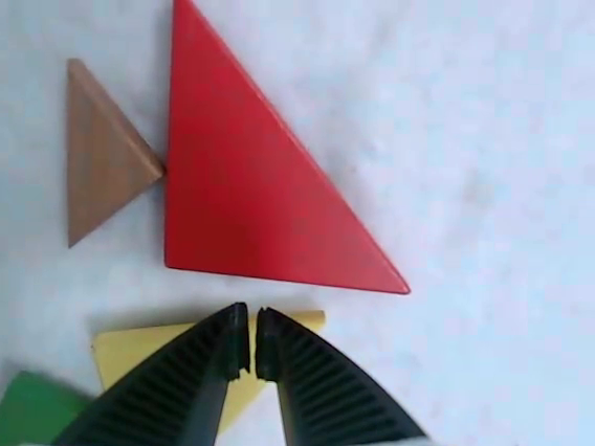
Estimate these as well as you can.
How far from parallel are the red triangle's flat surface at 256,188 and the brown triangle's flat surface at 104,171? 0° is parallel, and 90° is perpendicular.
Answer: 4°
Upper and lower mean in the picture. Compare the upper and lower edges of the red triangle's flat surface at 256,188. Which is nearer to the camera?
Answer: Upper
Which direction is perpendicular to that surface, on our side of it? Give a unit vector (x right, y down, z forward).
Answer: (0.01, 0.28, -0.96)
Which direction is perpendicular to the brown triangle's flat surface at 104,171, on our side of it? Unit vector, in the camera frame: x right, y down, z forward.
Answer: (-0.05, 0.30, -0.95)
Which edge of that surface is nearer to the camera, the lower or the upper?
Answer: Upper
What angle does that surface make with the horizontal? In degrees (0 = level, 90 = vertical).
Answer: 3°
